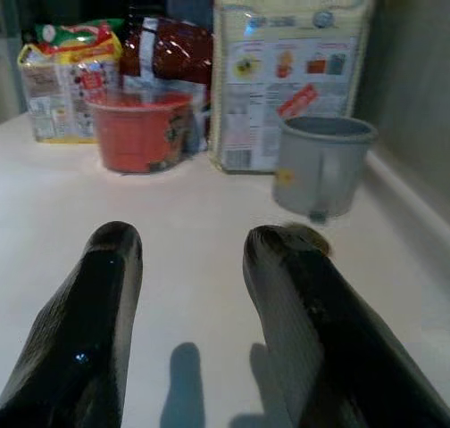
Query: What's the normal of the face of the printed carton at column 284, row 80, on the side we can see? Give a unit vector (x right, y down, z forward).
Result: [0.02, 0.46, -0.89]
